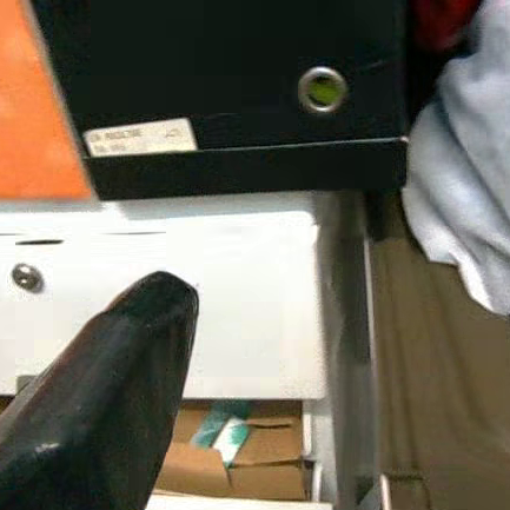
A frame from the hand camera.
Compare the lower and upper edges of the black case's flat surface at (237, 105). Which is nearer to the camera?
Upper.
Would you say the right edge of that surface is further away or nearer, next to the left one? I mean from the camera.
Nearer.
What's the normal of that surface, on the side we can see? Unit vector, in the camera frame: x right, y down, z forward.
[-0.21, 0.54, -0.81]
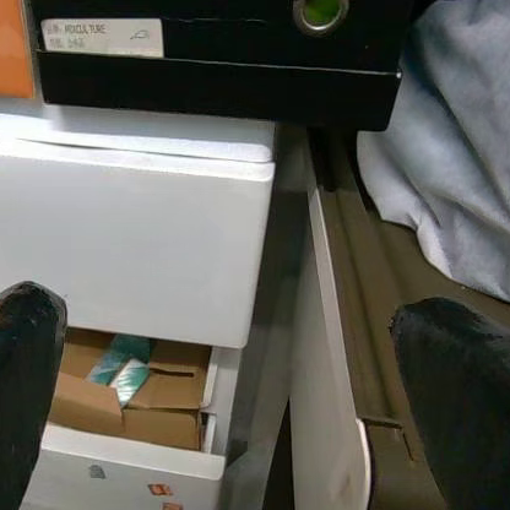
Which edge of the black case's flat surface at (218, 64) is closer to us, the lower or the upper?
Upper.
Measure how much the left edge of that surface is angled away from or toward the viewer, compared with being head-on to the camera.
8° away.
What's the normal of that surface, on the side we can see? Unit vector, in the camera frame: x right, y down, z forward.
[-0.07, 0.59, -0.81]
